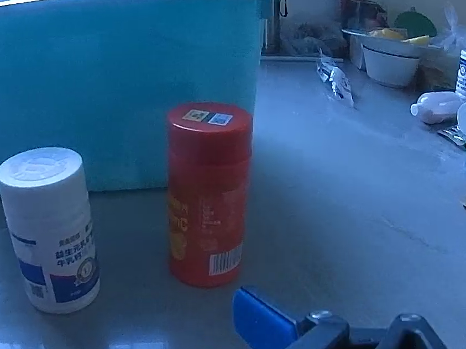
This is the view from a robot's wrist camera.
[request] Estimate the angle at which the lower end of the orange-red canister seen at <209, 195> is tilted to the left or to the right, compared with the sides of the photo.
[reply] Left by 3°
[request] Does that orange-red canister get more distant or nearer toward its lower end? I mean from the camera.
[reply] More distant
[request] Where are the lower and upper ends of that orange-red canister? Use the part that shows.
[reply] <202, 288> and <212, 102>
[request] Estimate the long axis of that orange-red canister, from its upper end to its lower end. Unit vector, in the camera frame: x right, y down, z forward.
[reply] [-0.07, 0.91, 0.42]
